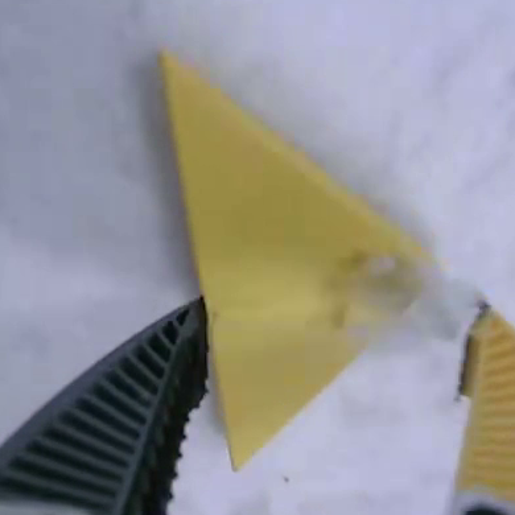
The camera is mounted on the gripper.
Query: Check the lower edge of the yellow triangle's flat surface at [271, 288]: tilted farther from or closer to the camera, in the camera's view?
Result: farther
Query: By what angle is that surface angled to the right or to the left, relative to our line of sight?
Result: right by 3 deg
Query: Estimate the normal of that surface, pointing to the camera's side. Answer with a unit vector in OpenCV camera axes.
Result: (0.03, 0.44, -0.90)
